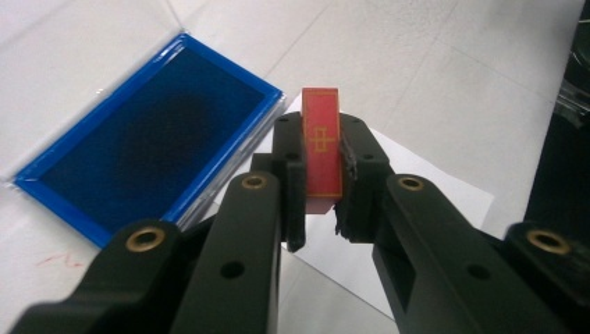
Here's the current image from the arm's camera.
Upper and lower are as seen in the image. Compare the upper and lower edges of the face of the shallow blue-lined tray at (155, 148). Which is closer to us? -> Lower.
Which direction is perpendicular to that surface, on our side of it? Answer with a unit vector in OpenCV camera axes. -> x=0.10, y=-0.39, z=-0.91
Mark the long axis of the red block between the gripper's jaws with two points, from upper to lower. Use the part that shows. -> (319, 87) and (326, 213)
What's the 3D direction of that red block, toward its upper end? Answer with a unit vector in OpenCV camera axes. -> x=-0.04, y=-0.97, z=0.24
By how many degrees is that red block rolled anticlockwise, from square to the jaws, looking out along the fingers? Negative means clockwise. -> 2
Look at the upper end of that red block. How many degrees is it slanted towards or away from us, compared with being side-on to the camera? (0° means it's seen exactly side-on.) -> 17° away.
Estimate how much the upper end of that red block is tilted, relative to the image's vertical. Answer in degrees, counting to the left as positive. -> 4
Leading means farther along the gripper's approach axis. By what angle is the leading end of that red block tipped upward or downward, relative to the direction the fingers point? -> 59° up.
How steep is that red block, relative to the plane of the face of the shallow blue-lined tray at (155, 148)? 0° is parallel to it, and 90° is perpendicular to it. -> 9°.
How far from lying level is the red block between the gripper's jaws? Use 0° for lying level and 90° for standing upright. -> 9°.
